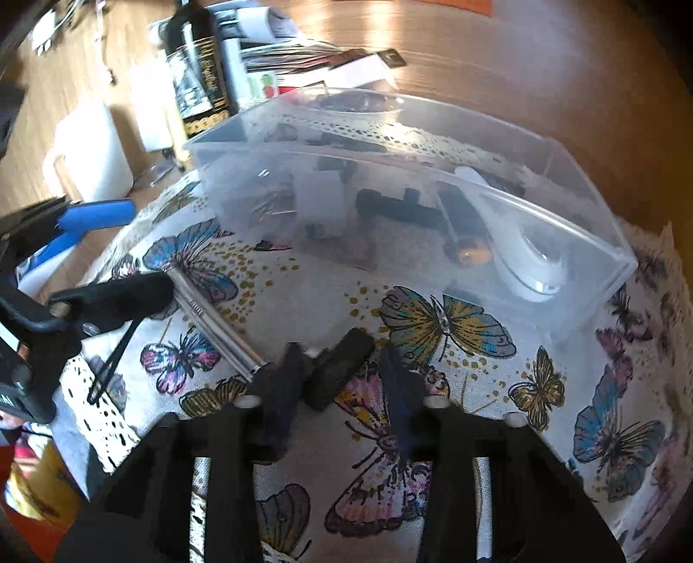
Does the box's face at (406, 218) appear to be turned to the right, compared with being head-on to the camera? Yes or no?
no

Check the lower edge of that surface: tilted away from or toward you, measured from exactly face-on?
away

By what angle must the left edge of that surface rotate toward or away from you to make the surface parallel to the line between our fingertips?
turn it 22° toward me

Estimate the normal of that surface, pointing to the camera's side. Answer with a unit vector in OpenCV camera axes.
(-0.37, 0.78, -0.51)

